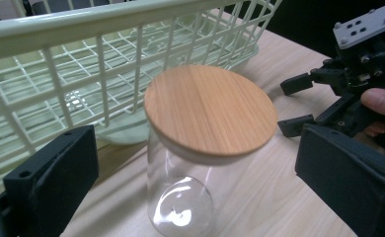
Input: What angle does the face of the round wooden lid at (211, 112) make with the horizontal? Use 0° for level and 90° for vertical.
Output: 2 deg
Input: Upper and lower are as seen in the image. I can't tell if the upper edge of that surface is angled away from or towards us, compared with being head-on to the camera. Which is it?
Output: Away from us
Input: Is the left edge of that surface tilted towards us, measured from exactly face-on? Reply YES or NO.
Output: YES
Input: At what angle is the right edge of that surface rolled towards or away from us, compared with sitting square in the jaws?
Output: 6 deg away from us
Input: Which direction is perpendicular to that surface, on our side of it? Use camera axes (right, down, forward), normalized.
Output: x=0.16, y=-0.70, z=-0.69
